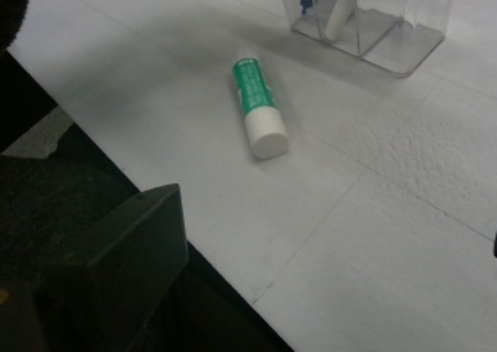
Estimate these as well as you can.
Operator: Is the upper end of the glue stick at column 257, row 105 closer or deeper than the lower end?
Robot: Deeper.
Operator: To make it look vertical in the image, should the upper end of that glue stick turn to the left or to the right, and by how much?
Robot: Turn it 18 degrees right.
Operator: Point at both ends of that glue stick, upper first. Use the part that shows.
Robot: column 239, row 49 and column 274, row 156
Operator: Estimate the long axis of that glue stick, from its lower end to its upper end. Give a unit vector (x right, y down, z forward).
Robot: [-0.21, -0.81, 0.55]
